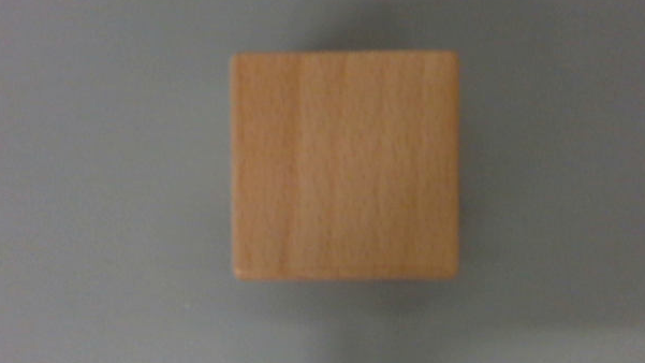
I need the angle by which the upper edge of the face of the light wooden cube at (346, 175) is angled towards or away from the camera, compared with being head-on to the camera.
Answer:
away by 1 degree
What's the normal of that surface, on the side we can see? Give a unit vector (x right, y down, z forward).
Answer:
(-0.02, 0.00, -1.00)
